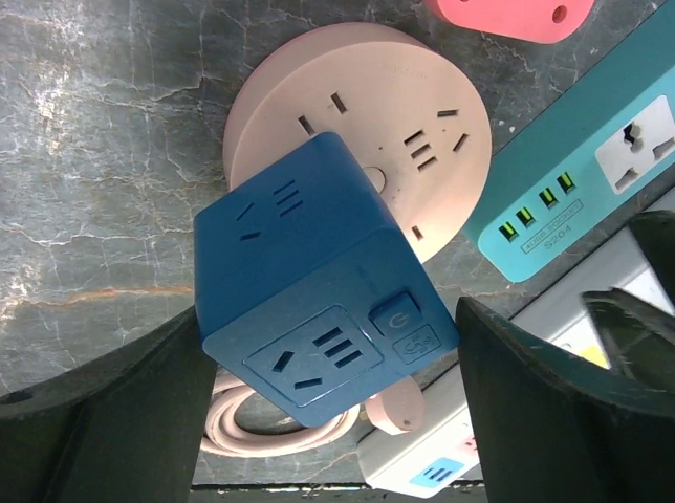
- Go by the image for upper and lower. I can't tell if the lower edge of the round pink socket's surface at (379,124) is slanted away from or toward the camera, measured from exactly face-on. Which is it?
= Away from the camera
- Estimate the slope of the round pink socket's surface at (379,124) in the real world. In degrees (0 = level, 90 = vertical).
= 1°
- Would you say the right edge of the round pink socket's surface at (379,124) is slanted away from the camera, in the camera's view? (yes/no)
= Yes
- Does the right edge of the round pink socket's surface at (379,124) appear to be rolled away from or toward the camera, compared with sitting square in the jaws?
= Away from the camera
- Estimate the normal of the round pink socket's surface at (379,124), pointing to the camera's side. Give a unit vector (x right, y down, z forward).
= x=0.25, y=0.57, z=-0.78
